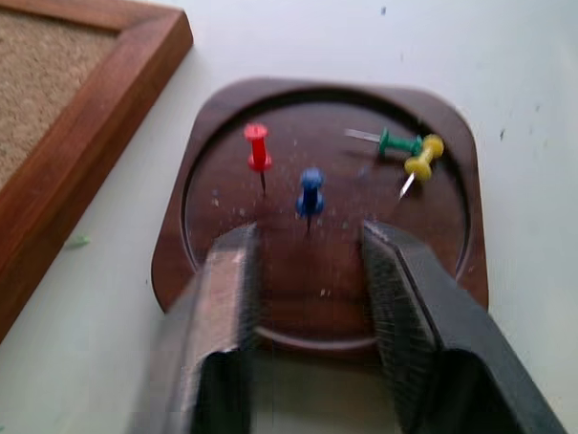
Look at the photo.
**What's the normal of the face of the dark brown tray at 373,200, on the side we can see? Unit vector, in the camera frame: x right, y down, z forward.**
(0.00, -0.47, -0.88)

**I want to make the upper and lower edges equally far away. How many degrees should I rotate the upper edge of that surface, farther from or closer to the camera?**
Turn it 31° closer to the camera.

